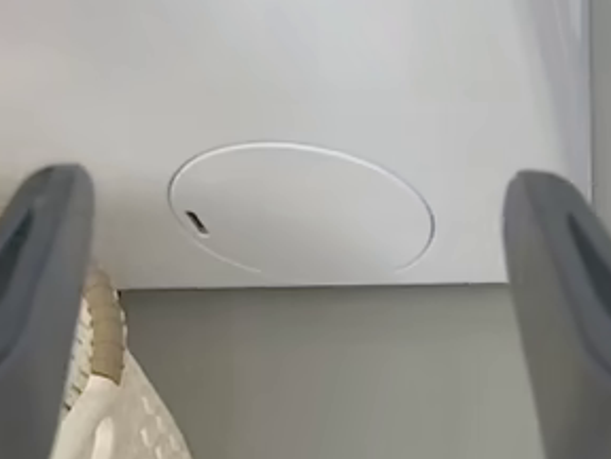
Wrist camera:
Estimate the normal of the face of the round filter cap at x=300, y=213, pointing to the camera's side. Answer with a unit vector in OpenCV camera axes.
x=-0.15, y=0.87, z=-0.47

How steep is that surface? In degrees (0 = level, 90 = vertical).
90°.

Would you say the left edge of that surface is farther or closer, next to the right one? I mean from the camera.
Farther.

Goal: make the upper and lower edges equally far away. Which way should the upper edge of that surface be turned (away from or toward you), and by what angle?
Turn it 61° away from me.

